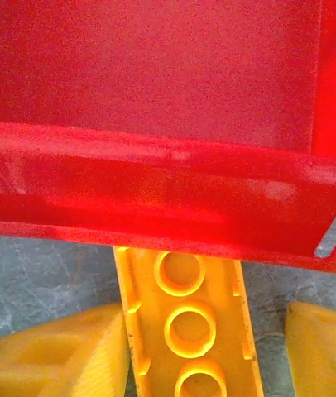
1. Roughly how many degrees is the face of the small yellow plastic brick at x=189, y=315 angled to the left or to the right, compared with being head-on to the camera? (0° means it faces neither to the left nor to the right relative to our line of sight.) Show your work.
Normal (right, down, forward): x=-0.21, y=-0.04, z=-0.98
Result: left by 9°
